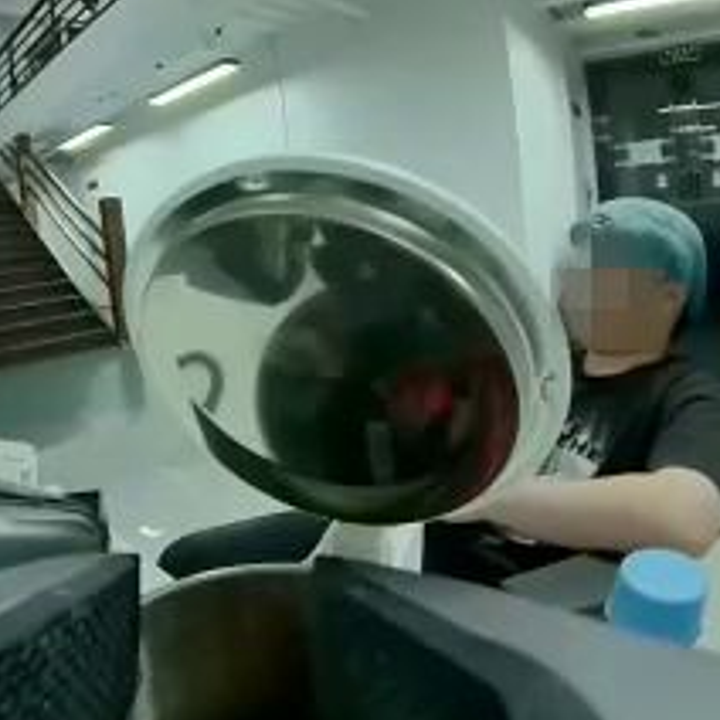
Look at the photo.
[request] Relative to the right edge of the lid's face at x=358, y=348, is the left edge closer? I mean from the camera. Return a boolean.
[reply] False
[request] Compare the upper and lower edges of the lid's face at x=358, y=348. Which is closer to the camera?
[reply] Upper
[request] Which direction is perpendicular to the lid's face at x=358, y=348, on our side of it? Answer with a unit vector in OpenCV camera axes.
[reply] x=-0.23, y=0.59, z=-0.77
